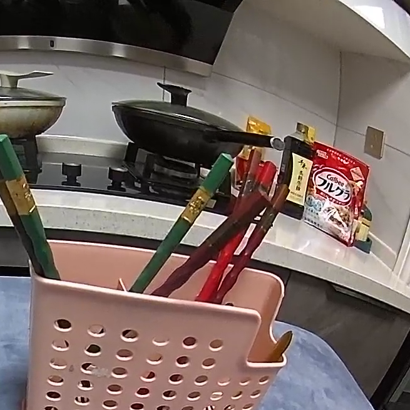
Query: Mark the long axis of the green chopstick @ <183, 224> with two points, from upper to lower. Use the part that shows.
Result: <229, 155> and <133, 293>
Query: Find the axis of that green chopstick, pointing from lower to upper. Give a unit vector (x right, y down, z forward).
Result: [0.58, -0.79, -0.17]
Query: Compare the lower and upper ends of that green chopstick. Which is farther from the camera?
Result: The lower end.
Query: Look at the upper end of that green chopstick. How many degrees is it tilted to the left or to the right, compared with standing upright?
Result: 21° to the right.
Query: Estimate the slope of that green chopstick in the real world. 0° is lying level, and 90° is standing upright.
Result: 69°.
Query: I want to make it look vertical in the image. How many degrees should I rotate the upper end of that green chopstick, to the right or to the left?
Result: Turn it 35° to the left.
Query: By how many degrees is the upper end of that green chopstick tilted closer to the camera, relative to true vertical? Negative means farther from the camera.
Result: 0
